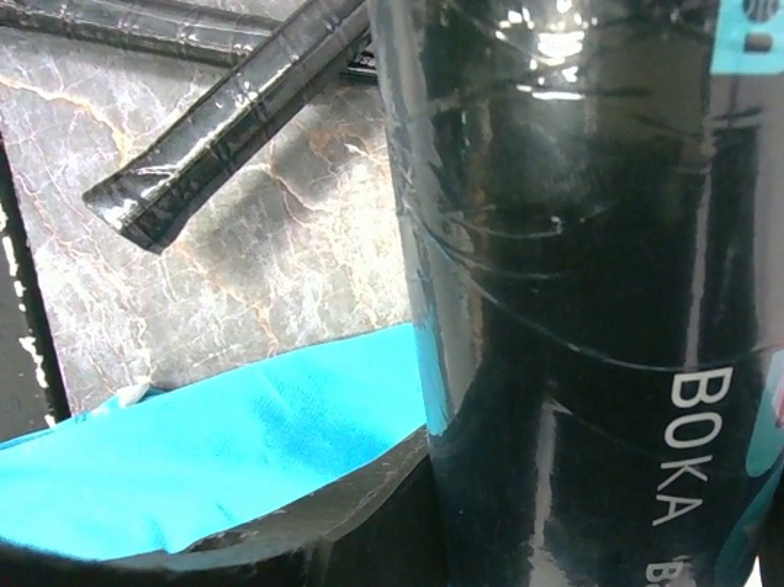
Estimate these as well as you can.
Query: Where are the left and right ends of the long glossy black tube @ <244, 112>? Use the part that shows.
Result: <117, 231> and <363, 0>
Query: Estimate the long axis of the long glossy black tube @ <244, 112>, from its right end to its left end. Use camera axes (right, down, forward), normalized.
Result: (-0.68, 0.74, 0.02)
